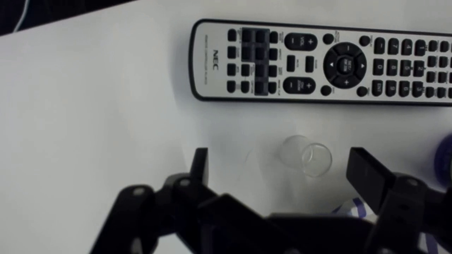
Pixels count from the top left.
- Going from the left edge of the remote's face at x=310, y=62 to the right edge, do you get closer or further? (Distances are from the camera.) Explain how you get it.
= Normal (right, down, forward): [0.10, 0.11, -0.99]
Result: further
